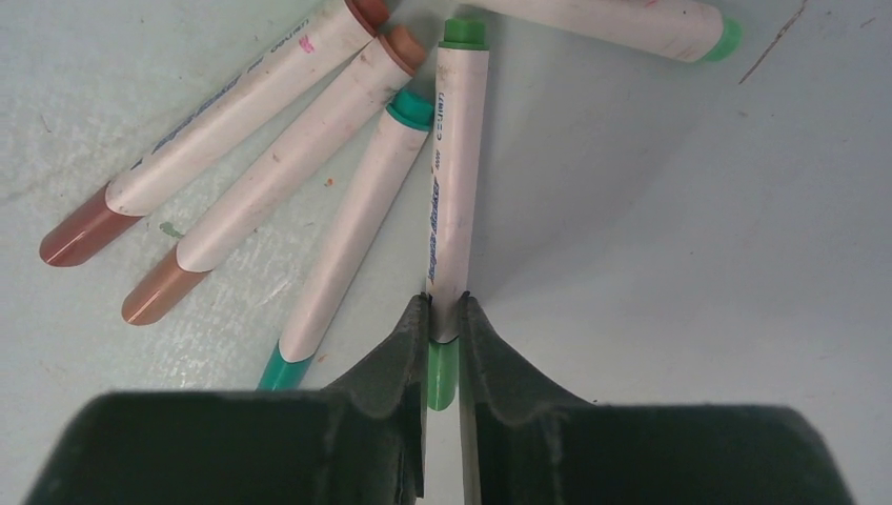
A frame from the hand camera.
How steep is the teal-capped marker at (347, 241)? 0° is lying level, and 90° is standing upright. 0°
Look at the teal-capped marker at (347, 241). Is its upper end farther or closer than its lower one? Closer
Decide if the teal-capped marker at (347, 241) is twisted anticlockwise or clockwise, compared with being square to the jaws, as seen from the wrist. Clockwise
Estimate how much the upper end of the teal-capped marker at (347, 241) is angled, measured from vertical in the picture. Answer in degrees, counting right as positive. 26
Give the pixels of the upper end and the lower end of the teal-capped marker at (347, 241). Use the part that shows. (418, 96) and (273, 394)
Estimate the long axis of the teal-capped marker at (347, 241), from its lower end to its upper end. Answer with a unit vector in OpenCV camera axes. (0.47, -0.80, -0.37)
